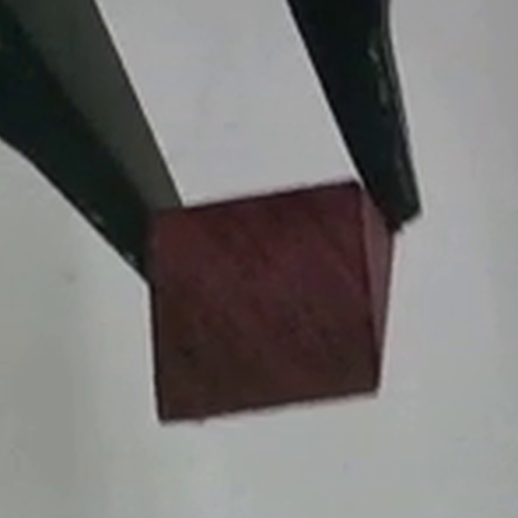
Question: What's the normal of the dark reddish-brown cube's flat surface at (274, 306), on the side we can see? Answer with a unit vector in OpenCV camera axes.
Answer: x=-0.22, y=-0.21, z=-0.95

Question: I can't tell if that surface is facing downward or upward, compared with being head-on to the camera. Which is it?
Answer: up

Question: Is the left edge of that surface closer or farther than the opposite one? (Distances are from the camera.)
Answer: farther

